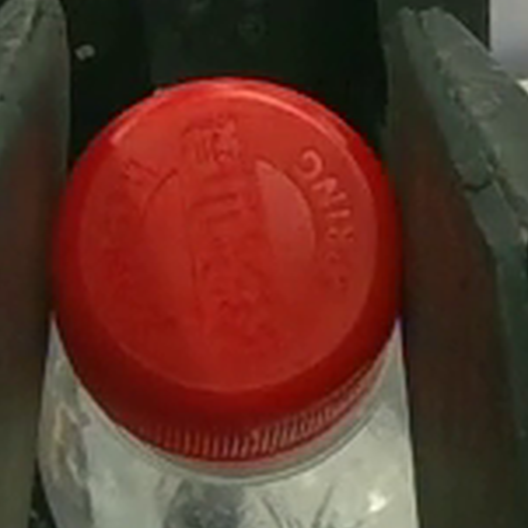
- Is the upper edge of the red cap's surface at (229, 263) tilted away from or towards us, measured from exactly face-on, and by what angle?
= Away from us by 7 degrees
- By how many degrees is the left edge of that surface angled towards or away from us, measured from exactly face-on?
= 0 degrees
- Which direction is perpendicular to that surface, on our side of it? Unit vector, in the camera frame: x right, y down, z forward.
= [0.02, -0.12, -0.99]
